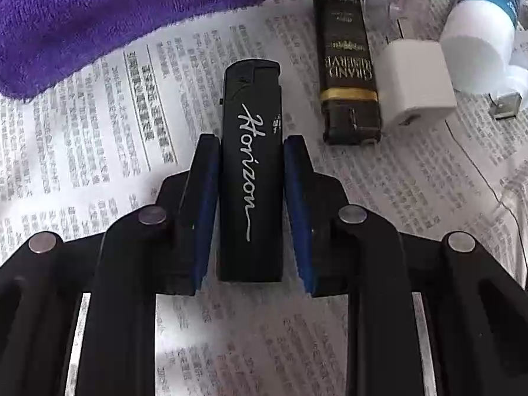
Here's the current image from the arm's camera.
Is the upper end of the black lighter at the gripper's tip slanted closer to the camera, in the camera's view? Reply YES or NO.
NO

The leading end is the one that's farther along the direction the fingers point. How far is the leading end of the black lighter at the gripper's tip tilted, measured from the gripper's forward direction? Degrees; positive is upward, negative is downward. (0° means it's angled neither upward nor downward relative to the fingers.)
44

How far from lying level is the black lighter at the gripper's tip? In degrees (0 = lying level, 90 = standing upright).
2°

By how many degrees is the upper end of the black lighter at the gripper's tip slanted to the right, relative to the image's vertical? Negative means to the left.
1

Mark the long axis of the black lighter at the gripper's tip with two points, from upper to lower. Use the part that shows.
[252, 59] and [250, 282]

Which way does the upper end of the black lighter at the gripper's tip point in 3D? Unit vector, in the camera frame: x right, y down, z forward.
(0.00, -0.99, 0.13)

